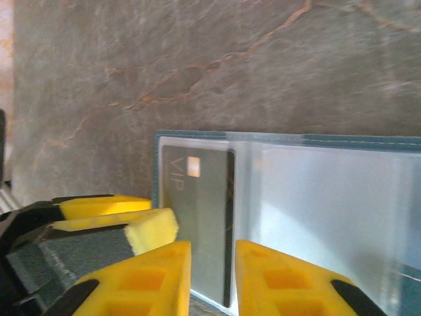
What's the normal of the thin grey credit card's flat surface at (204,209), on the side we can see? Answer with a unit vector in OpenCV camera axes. (-0.62, 0.06, -0.79)
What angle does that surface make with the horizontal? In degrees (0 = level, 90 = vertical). 2 degrees
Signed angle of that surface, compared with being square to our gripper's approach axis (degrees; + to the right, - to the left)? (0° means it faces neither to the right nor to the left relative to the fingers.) -39
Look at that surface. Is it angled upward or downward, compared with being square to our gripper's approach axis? Up
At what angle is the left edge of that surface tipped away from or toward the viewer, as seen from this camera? Away by 40 degrees
